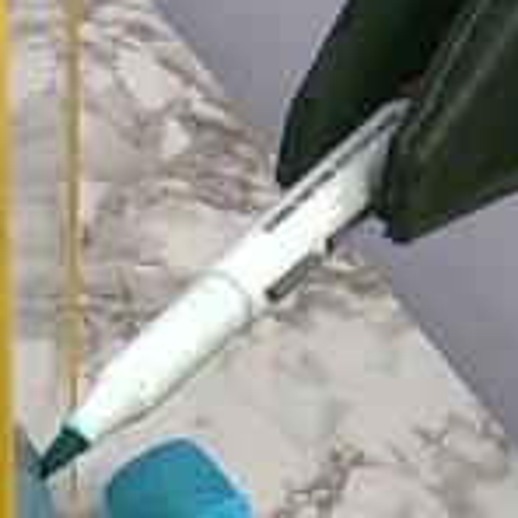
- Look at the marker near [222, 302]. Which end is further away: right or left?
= right
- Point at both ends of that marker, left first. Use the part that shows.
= [40, 474] and [420, 116]
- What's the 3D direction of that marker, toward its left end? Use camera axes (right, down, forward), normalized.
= [-0.60, 0.55, -0.59]
